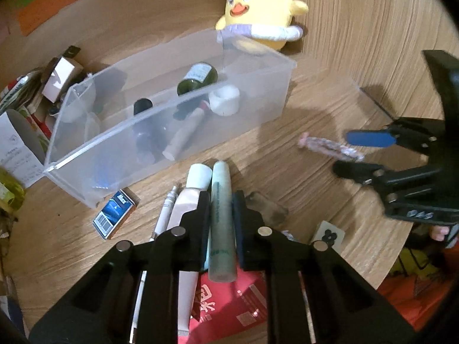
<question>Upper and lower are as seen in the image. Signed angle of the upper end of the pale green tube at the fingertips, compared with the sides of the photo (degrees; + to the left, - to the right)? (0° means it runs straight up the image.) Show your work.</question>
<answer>Ends: upper [220, 161]; lower [223, 282]
Result: 1</answer>
